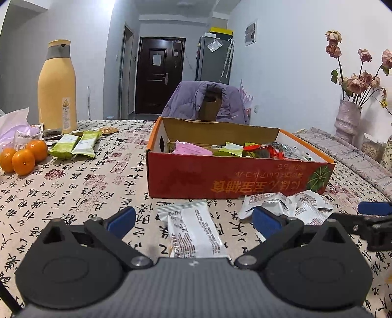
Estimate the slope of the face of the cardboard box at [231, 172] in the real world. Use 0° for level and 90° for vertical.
86 deg
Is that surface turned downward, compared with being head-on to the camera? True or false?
true
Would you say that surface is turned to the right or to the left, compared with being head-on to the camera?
right
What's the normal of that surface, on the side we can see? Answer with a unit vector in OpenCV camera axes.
[0.11, 0.46, -0.88]
